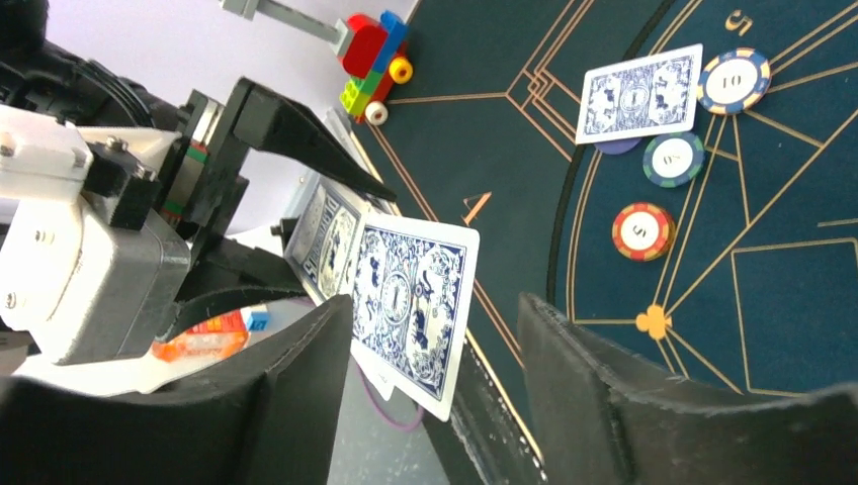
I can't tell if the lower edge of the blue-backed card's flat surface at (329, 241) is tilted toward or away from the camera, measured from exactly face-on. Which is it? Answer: Toward.
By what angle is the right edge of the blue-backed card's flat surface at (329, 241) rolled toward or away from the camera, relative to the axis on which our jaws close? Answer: Toward by 50 degrees.
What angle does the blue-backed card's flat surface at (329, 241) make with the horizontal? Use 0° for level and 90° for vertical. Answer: 6 degrees.
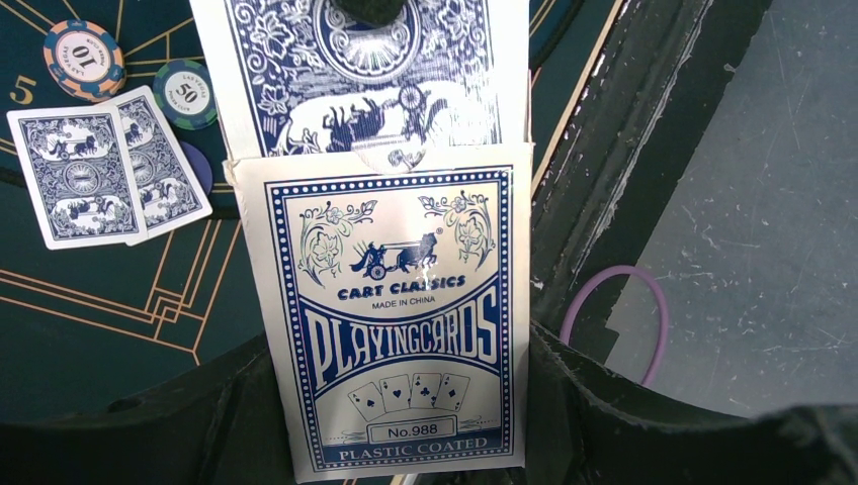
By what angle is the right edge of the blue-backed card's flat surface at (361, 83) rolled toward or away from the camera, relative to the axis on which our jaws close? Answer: Away by 11 degrees.
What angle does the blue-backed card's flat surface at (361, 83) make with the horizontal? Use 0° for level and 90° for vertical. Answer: 1 degree.
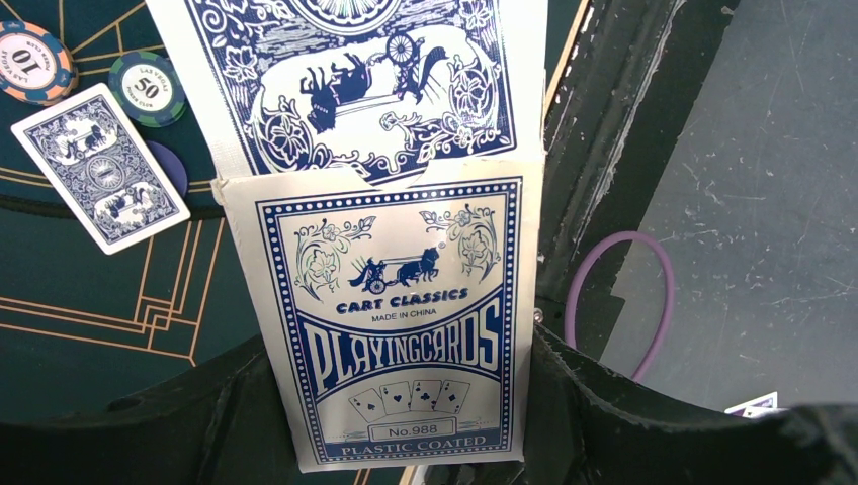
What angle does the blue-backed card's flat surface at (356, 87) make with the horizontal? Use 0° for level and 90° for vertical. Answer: 5 degrees.
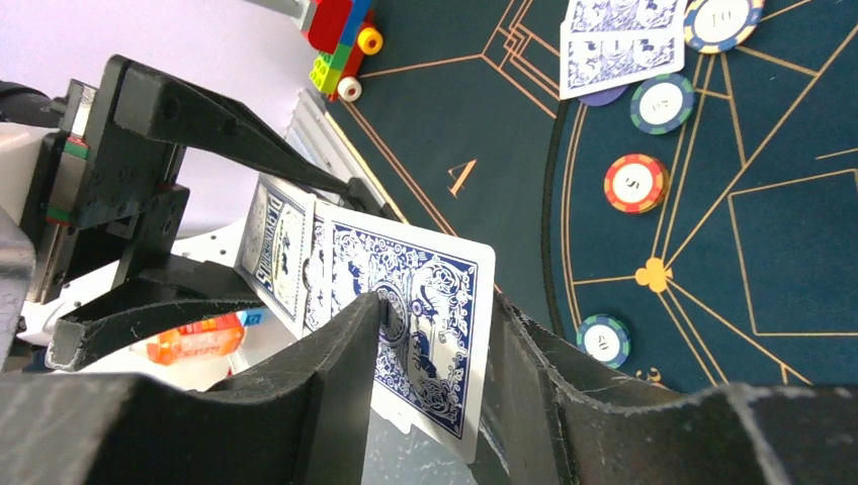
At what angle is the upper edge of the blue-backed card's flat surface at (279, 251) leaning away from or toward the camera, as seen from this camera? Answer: Toward by 2 degrees.
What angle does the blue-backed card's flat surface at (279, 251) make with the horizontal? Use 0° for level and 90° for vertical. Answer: 2 degrees.
